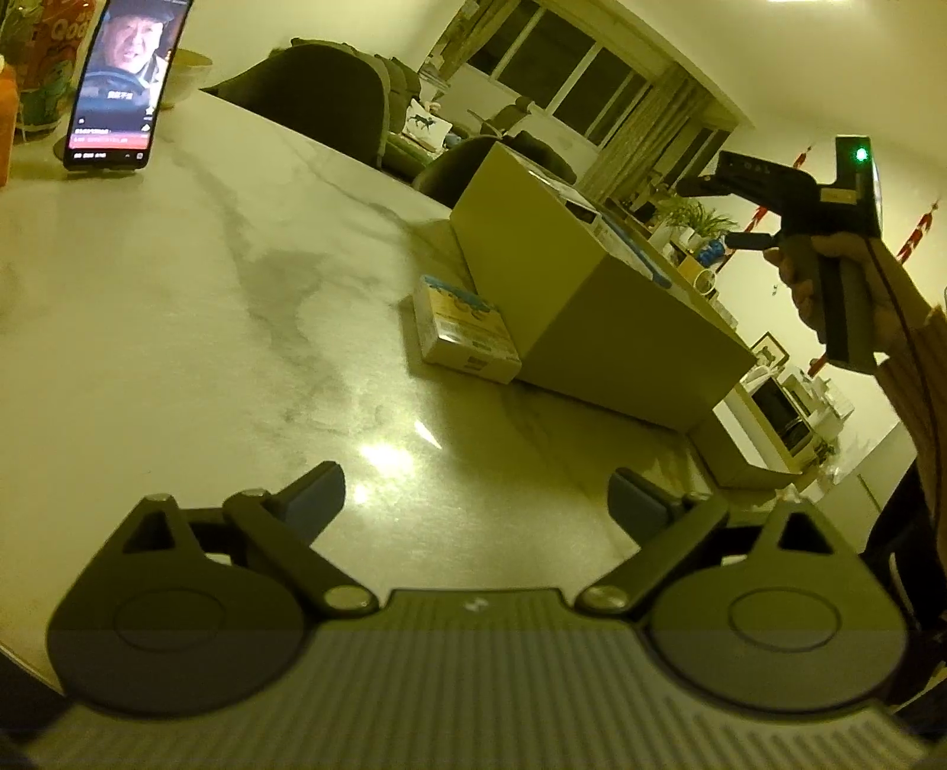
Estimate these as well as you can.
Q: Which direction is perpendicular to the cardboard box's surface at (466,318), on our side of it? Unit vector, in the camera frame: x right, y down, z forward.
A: [0.51, -0.67, -0.54]
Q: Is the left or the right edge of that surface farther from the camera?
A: Right
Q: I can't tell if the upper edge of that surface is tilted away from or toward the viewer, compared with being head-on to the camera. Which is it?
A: Away
